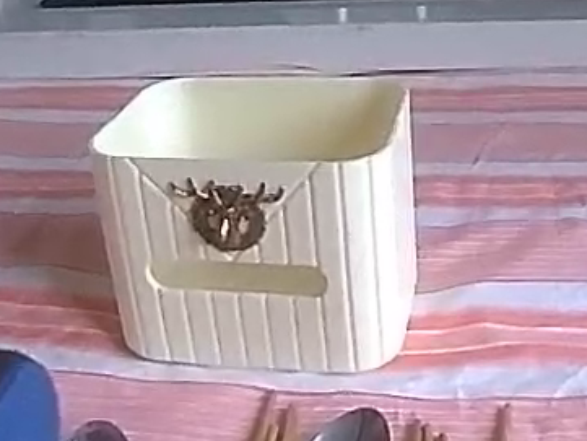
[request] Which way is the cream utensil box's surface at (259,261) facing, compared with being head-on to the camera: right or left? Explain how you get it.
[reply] Normal (right, down, forward): x=-0.21, y=0.46, z=-0.86
Result: left
